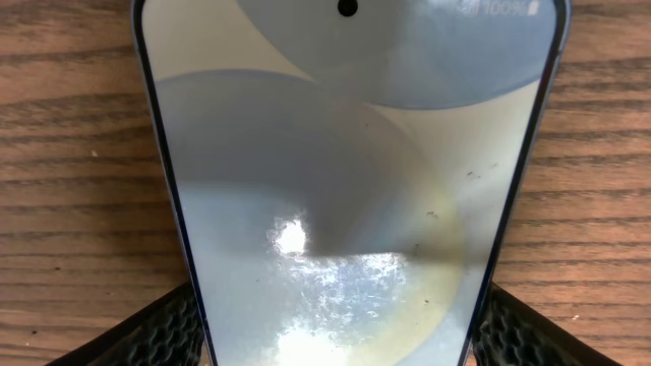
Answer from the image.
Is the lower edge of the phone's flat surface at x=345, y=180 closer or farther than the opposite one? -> farther
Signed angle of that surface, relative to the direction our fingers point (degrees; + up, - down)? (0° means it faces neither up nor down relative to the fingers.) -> 0
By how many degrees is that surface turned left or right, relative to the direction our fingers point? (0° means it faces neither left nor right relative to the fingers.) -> 0°
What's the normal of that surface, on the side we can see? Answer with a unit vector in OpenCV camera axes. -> x=-0.01, y=0.43, z=-0.90
